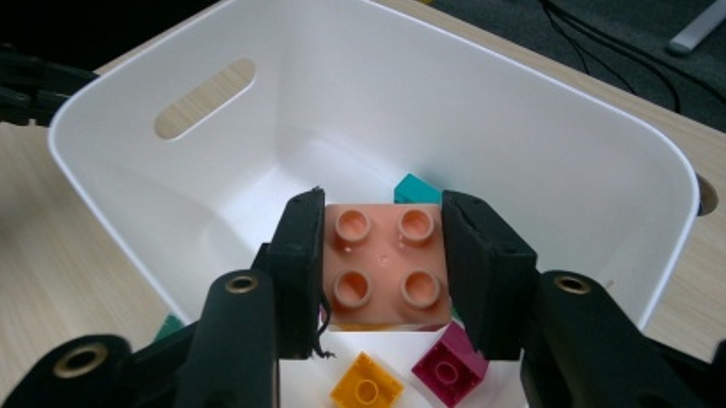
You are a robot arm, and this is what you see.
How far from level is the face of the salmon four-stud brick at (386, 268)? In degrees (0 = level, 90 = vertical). 9 deg
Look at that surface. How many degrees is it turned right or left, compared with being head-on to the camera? Right by 4 deg
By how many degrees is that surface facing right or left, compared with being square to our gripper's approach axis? Left by 3 deg
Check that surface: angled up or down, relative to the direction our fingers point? Up
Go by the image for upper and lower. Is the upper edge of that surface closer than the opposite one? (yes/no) No
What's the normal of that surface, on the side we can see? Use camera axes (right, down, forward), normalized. (0.01, -0.39, -0.92)
